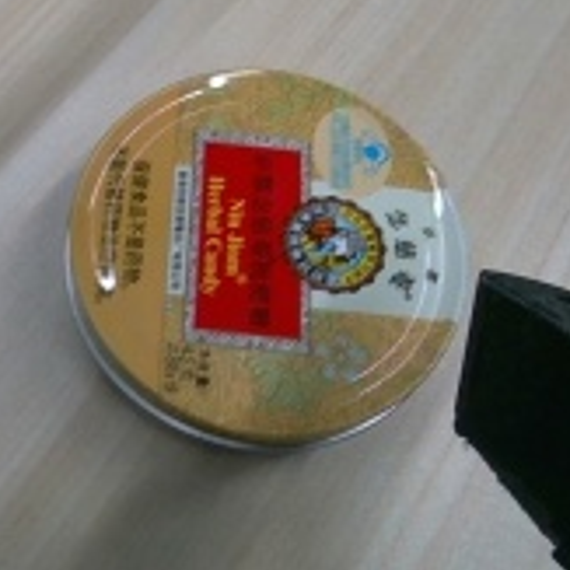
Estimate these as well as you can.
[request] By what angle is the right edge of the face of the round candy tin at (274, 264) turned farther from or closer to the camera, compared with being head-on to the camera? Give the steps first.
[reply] Normal (right, down, forward): x=0.24, y=-0.34, z=-0.91
Result: 14° farther
